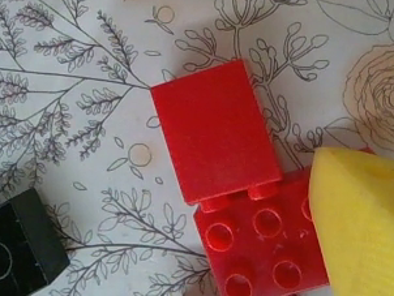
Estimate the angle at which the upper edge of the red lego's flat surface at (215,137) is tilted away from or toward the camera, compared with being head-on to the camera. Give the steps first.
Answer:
Normal (right, down, forward): [-0.15, 0.14, -0.98]
Result: 7° toward
